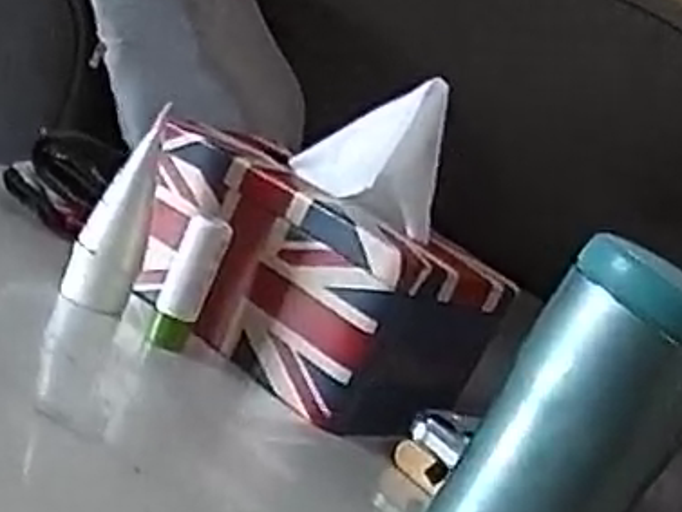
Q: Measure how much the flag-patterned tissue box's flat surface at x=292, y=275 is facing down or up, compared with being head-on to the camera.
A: up by 4°
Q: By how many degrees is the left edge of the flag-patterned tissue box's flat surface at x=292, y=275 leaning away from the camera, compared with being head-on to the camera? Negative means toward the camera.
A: 36
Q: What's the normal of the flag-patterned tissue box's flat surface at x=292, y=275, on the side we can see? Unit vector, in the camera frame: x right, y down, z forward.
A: (-0.55, -0.08, -0.83)
